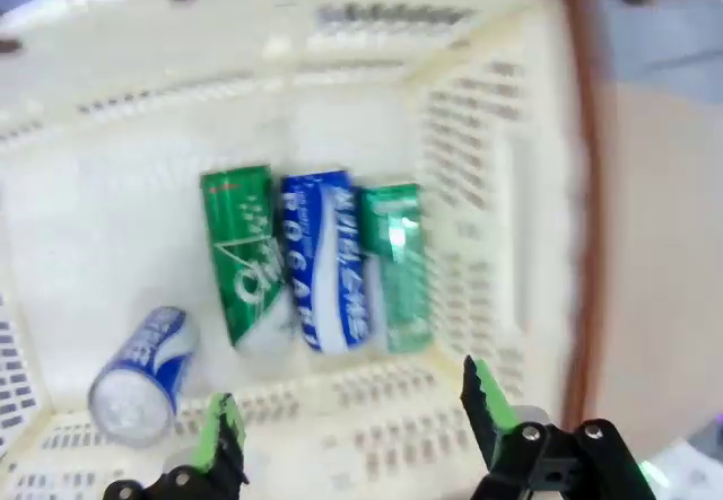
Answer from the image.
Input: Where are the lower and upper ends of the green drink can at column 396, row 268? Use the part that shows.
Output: column 405, row 352 and column 387, row 185
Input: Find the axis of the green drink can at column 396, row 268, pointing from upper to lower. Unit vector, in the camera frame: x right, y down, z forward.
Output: [0.13, 0.95, 0.27]
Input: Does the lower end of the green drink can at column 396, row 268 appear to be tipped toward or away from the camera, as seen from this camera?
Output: Away.
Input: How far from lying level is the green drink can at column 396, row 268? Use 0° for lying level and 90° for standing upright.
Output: 6 deg.
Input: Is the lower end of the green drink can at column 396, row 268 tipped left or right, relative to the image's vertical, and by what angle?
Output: 6 deg right.
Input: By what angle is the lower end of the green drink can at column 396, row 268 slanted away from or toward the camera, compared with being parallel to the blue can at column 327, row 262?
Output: 5 deg away.
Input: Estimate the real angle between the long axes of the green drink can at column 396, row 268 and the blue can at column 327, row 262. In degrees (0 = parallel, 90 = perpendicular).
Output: 5 deg.
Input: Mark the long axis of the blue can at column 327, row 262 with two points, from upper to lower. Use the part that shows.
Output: column 313, row 172 and column 342, row 352
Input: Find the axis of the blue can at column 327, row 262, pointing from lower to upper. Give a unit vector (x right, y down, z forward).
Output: [-0.13, -0.97, -0.19]
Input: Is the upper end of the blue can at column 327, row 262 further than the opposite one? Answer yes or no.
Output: No.
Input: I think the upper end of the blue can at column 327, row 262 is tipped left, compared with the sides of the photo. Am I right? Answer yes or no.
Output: Yes.
